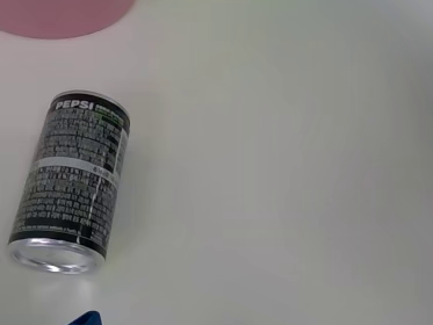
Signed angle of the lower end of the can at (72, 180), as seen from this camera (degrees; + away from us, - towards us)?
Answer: -27
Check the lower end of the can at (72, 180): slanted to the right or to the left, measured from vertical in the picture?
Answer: left
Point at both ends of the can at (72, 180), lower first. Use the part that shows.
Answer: (52, 271) and (92, 92)
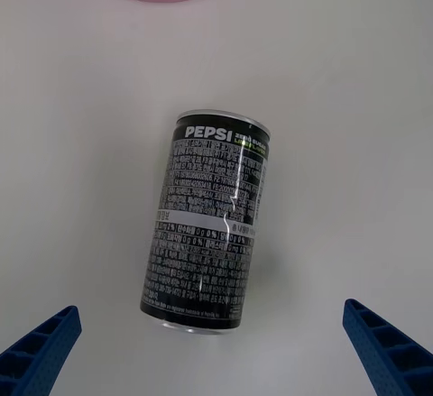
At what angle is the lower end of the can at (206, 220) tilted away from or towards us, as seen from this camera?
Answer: towards by 5 degrees
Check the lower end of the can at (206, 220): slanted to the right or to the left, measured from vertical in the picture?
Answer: left
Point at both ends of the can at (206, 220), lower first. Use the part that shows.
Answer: (184, 330) and (227, 112)
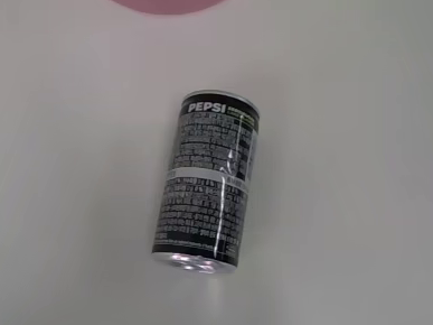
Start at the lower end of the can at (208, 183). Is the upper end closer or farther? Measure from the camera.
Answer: farther
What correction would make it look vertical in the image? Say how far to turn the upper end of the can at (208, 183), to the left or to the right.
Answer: turn it left by 9 degrees
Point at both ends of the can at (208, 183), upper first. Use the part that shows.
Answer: (223, 91) and (194, 271)
